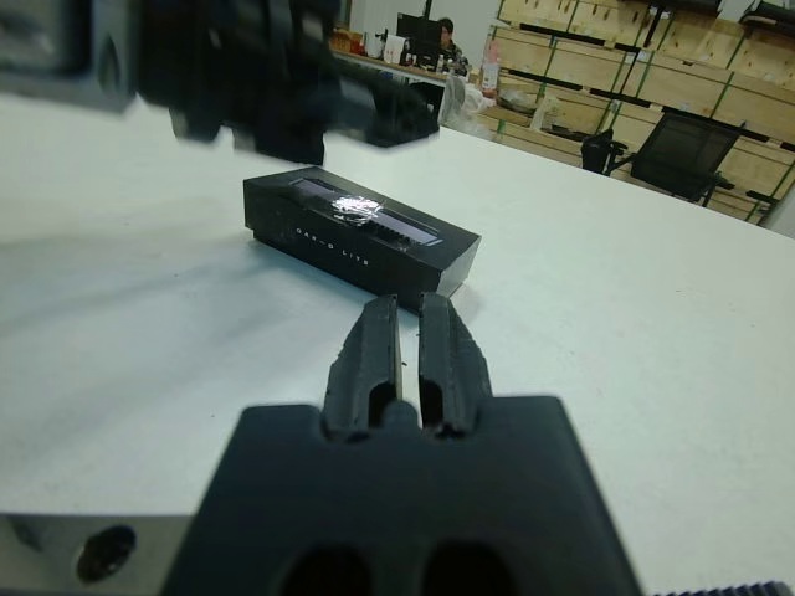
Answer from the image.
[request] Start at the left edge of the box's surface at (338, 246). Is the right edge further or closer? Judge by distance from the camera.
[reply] closer
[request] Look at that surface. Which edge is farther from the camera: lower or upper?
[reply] lower
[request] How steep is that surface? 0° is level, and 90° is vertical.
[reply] 85°
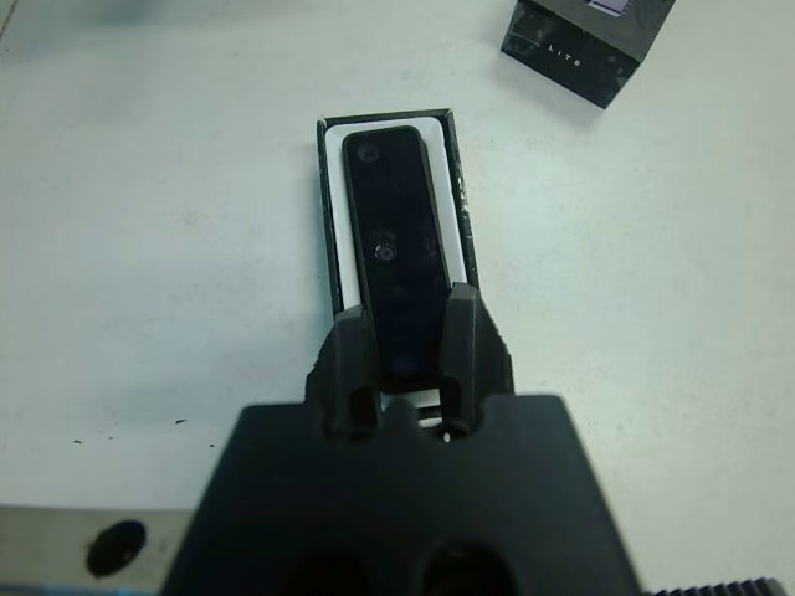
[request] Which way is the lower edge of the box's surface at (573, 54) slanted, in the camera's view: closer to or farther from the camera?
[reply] farther
